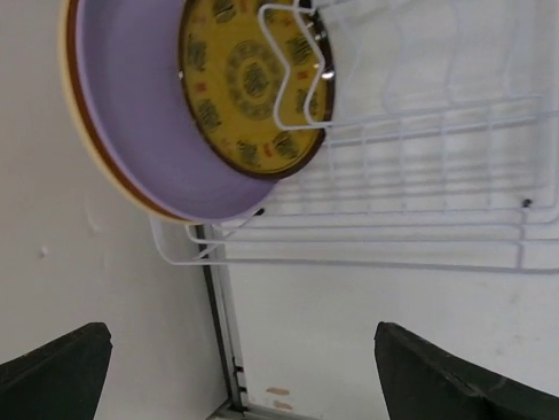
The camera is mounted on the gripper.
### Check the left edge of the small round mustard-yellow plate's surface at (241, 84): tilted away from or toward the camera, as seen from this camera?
toward

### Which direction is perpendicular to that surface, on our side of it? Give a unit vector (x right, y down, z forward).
[0.70, 0.04, -0.71]

